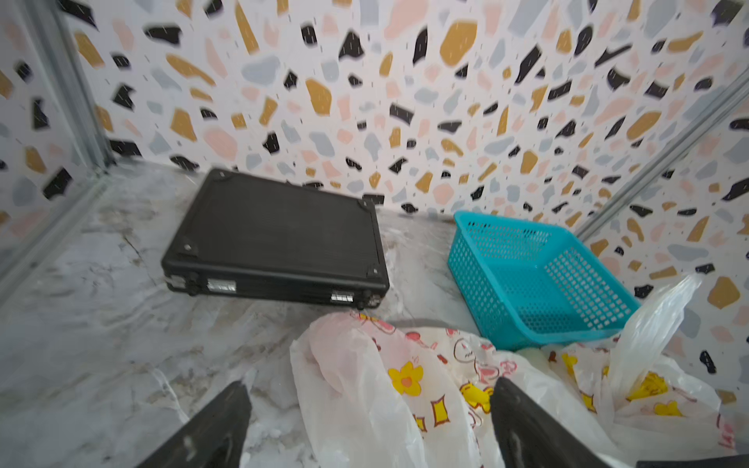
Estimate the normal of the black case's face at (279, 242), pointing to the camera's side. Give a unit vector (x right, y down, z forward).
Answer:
x=0.33, y=-0.69, z=-0.64
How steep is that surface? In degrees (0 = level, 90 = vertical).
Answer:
1°.
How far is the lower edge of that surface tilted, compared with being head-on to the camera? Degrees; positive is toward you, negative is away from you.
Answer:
43
